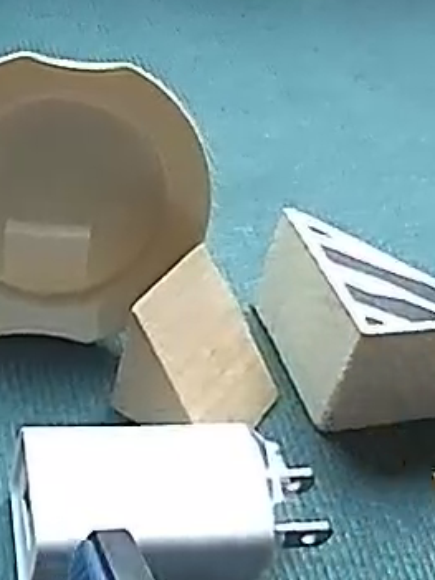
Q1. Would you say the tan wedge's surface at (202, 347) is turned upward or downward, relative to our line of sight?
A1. up

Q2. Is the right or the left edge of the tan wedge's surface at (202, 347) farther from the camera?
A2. right

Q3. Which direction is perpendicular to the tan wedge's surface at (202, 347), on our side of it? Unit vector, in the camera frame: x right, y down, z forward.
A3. [0.77, -0.21, -0.60]

